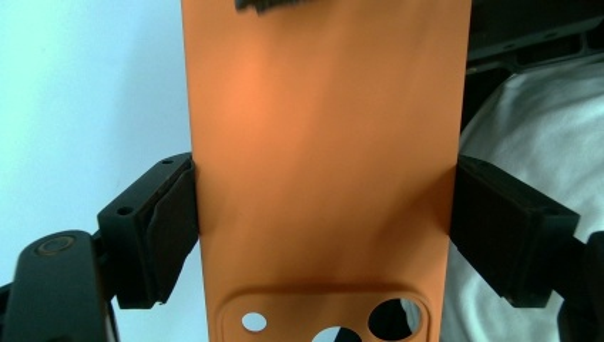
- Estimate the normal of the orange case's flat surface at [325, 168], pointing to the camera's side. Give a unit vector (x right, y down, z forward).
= [0.01, 0.21, -0.98]
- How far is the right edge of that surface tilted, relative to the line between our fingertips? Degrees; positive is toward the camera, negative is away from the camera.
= -1
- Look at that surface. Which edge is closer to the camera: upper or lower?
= Upper.
